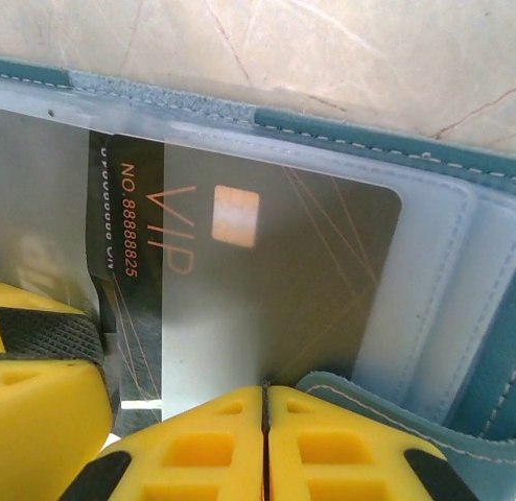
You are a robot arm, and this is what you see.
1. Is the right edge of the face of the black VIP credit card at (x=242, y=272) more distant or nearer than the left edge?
Nearer
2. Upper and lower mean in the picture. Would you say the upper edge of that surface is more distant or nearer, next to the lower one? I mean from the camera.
Nearer
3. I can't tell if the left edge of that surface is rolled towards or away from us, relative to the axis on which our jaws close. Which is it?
Away from us
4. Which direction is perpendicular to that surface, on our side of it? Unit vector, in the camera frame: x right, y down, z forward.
(-0.31, 0.38, -0.87)
